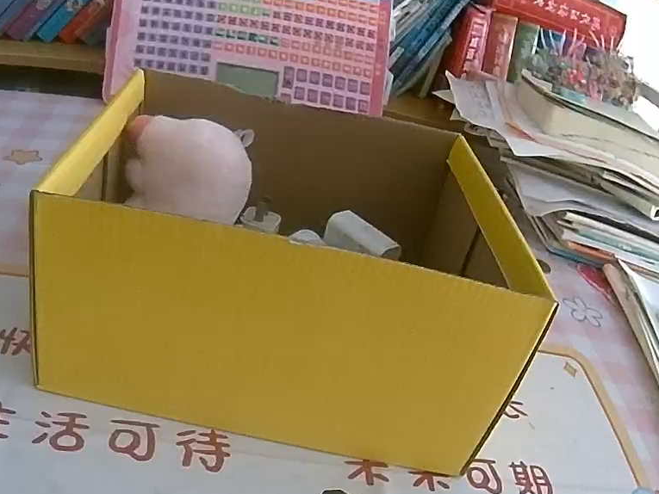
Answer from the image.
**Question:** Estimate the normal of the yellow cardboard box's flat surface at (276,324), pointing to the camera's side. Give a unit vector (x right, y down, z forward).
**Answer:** [0.03, 0.50, -0.86]

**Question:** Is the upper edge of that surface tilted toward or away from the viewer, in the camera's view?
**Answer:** Toward.

